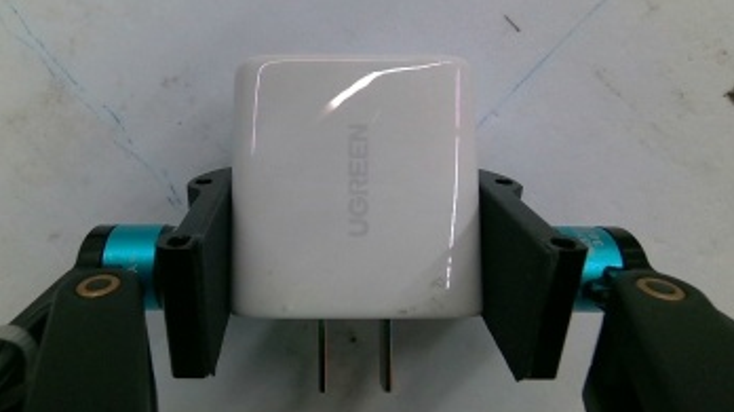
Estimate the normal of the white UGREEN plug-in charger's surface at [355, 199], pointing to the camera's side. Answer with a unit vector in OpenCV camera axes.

x=0.10, y=-0.06, z=-0.99

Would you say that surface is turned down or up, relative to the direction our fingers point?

up

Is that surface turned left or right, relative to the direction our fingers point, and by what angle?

left by 1°

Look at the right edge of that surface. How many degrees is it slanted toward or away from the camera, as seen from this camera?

away by 5°

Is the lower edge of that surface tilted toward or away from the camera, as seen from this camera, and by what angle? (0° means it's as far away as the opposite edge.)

toward by 4°

